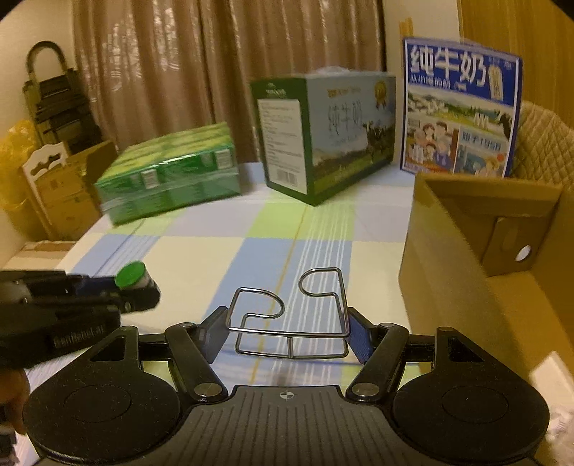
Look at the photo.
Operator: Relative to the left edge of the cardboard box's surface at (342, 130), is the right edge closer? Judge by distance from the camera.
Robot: no
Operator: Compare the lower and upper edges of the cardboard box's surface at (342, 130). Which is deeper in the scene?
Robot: the lower edge
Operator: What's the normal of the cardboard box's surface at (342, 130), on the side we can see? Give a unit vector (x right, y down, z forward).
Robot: (0.67, 0.37, -0.64)
